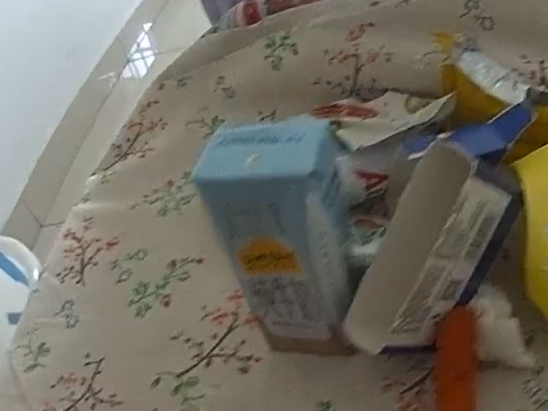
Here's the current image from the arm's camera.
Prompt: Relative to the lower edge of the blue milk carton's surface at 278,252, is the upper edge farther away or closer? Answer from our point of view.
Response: Closer.

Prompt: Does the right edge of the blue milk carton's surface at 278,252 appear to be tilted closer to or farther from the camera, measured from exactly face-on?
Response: Closer.

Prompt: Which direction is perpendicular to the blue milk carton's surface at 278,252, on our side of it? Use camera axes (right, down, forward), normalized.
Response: (-0.24, 0.69, -0.69)

